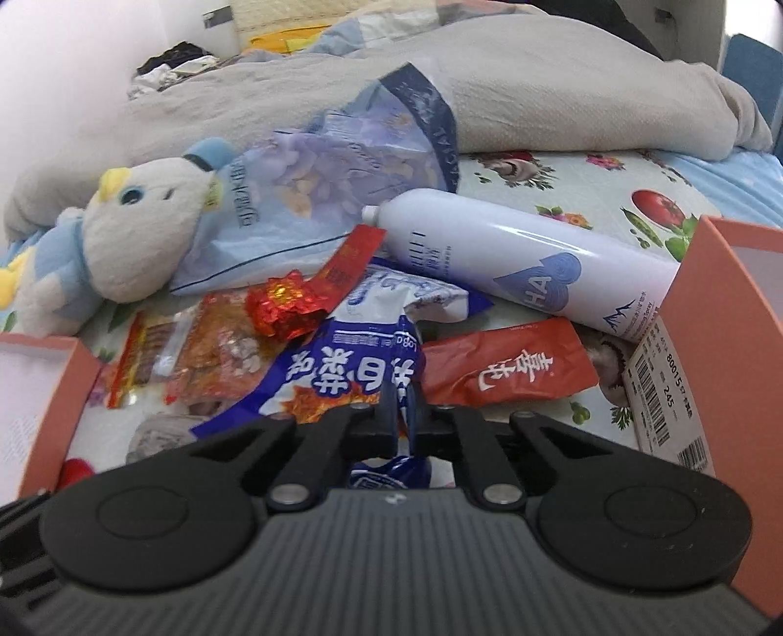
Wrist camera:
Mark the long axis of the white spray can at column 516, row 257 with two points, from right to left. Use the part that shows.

column 665, row 312 and column 363, row 211

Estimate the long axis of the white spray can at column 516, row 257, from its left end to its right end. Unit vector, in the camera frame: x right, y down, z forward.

x=0.86, y=0.35, z=-0.37

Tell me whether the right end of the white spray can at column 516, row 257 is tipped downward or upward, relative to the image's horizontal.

Downward.

